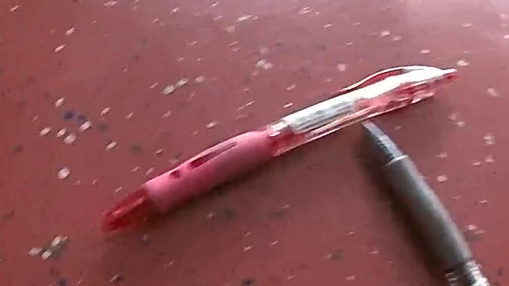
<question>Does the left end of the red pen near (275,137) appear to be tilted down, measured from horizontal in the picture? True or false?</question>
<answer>True</answer>
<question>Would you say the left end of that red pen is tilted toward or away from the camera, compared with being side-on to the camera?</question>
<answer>Toward the camera</answer>
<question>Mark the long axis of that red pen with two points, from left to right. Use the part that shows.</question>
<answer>(104,229) and (454,69)</answer>
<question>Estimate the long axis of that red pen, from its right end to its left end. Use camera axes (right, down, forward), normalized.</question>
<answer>[-0.84, 0.42, -0.34]</answer>
